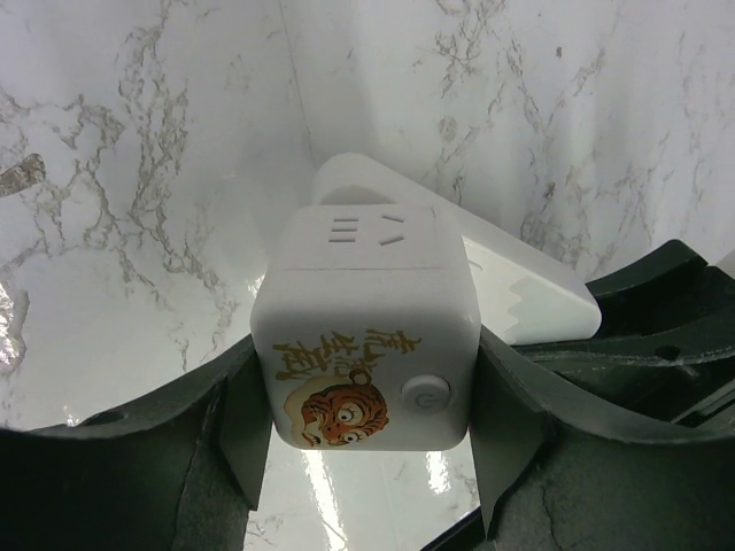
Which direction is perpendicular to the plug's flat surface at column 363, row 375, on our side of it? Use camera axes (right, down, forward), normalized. x=-0.05, y=0.48, z=-0.88
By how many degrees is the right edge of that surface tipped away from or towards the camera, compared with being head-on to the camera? 4° towards
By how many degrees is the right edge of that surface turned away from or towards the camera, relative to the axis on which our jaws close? 2° towards
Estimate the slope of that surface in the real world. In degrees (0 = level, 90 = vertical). 35°
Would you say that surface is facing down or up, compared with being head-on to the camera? down
